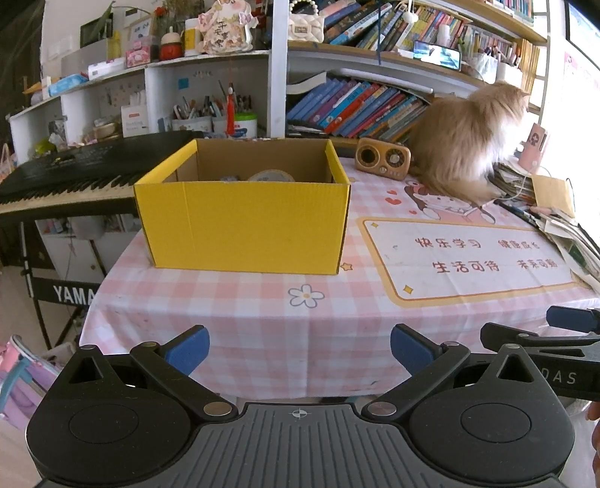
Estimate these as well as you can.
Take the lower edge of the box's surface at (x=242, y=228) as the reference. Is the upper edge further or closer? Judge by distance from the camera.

closer

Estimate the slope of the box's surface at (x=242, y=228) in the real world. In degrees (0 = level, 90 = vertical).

90°

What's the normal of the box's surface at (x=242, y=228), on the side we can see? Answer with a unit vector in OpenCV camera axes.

x=0.00, y=0.56, z=-0.83

